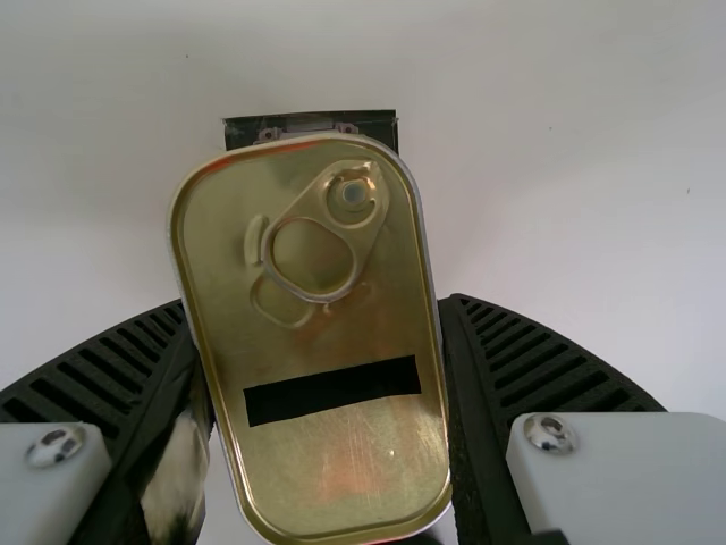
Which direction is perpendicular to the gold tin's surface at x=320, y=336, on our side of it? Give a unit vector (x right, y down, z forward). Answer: [0.07, 0.15, -0.99]
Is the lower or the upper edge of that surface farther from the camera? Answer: lower
